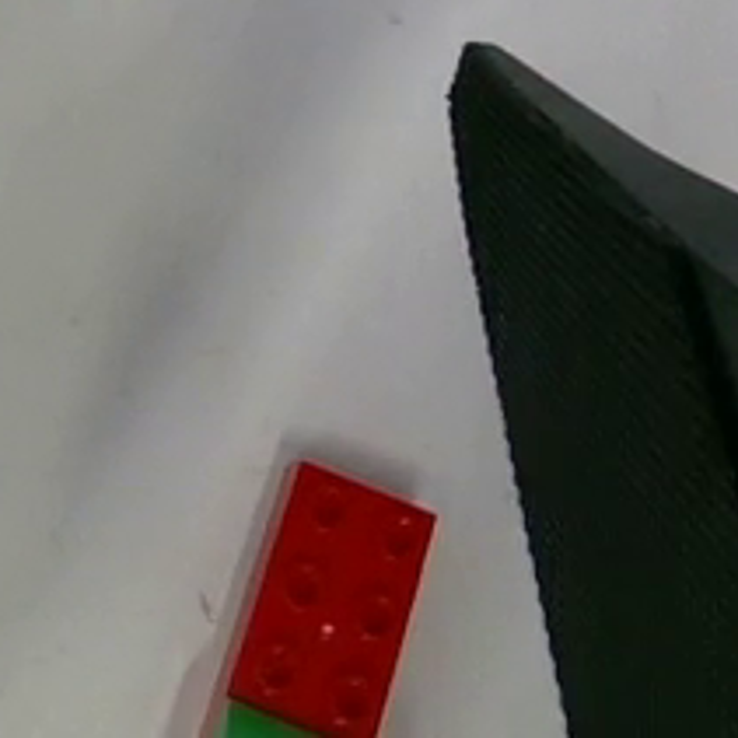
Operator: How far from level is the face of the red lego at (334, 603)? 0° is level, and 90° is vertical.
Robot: 4 deg
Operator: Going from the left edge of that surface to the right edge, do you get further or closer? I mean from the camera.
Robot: Further
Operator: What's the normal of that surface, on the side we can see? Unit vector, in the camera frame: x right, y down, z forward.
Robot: [0.22, -0.16, -0.96]
